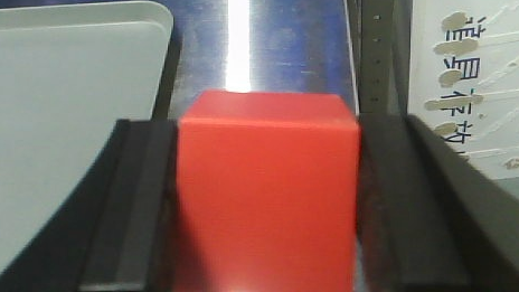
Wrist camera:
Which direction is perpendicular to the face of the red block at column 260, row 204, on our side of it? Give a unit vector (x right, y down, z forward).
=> [0.03, 0.38, -0.92]
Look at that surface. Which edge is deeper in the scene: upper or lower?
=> Lower.
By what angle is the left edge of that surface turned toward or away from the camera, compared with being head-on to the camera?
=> 2 degrees toward.
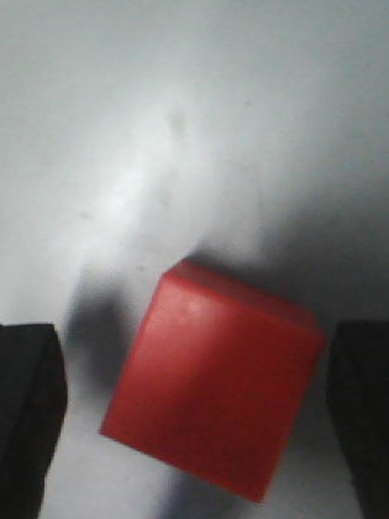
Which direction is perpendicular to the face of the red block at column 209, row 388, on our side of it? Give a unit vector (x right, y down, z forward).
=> [-0.10, 0.03, -0.99]
